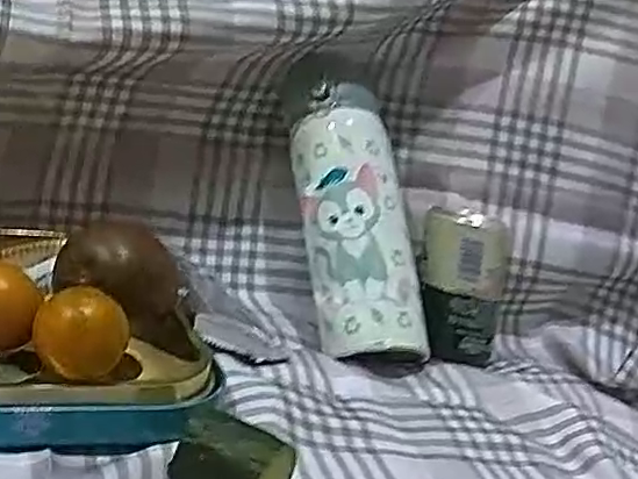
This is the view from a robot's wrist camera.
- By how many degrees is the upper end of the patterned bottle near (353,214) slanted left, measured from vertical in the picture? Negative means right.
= 12
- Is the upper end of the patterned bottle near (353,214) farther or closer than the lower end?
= farther
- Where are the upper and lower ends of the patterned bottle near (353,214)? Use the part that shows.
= (315,59) and (380,372)
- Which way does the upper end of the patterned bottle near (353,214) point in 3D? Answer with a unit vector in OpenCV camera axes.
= [-0.14, -0.92, 0.37]
